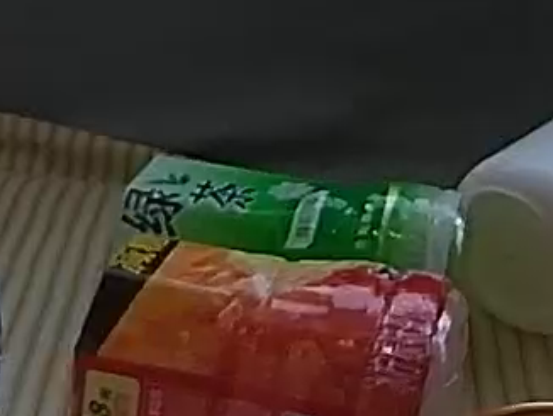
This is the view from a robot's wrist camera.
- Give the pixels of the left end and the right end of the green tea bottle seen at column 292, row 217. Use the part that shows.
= column 123, row 191 and column 461, row 238
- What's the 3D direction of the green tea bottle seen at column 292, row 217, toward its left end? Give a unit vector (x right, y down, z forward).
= (-0.94, -0.13, 0.31)
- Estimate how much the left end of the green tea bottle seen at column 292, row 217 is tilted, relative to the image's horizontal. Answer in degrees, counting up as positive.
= 8
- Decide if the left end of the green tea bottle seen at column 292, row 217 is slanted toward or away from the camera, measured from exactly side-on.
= away
